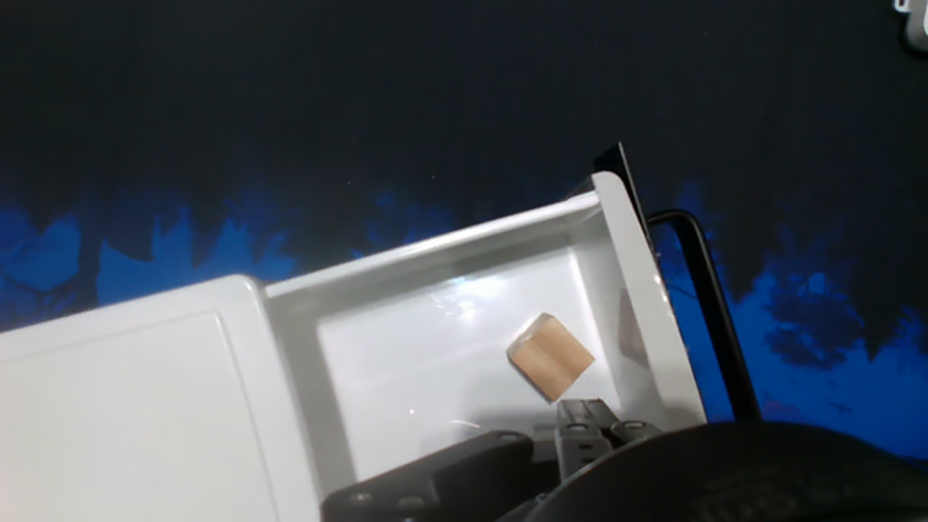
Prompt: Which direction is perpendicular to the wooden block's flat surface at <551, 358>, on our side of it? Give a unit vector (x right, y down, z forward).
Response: [0.03, -0.05, -1.00]

